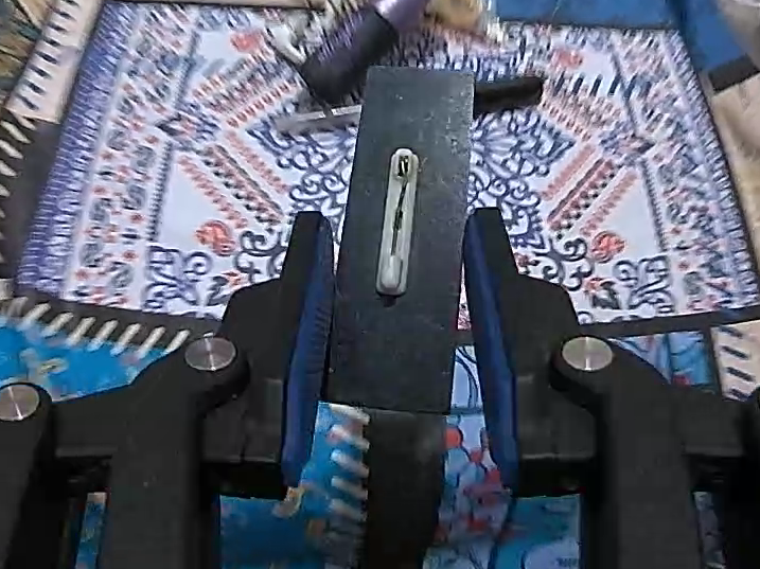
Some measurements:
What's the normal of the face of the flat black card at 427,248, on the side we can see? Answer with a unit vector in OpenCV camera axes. (-0.04, -0.24, -0.97)
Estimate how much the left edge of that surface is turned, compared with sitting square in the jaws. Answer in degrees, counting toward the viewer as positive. -1
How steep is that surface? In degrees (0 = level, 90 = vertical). 9°.
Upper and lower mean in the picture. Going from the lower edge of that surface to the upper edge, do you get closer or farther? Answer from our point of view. Farther.
